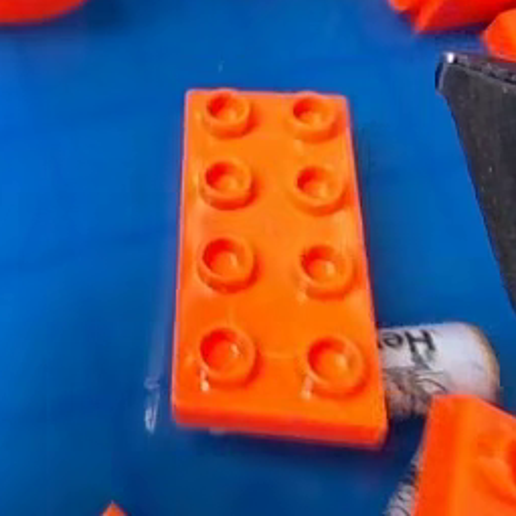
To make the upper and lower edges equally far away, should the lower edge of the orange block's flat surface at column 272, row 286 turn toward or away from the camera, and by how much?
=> Turn it away from the camera by 20 degrees.
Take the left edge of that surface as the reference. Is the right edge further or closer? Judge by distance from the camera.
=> Further.
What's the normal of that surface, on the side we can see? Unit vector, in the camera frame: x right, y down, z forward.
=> (0.17, -0.37, -0.91)
